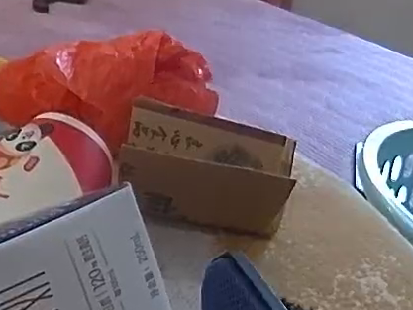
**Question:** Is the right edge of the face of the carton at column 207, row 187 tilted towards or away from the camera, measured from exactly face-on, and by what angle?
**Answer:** Towards by 1 deg

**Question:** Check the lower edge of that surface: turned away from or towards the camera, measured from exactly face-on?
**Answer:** Away

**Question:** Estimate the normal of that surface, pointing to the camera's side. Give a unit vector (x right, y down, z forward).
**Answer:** [0.00, 0.70, -0.71]

